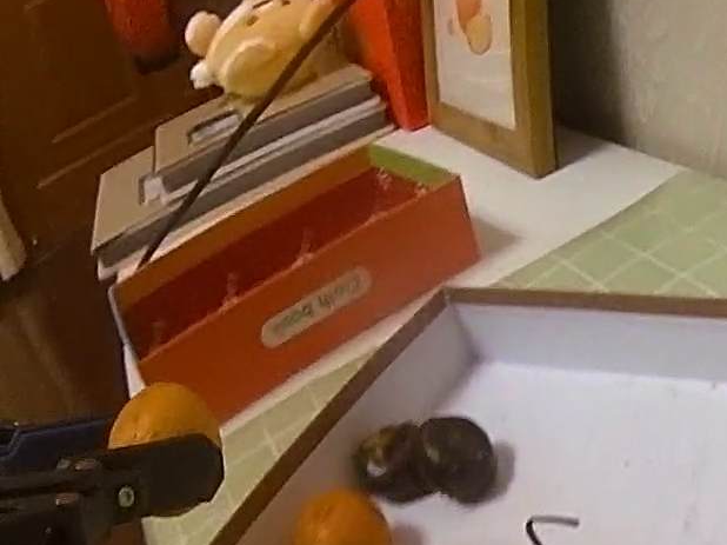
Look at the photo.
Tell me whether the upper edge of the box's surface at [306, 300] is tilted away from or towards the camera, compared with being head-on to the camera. towards
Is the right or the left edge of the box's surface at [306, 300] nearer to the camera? left
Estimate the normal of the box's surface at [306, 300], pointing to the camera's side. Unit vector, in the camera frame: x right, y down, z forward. x=0.39, y=0.26, z=-0.88
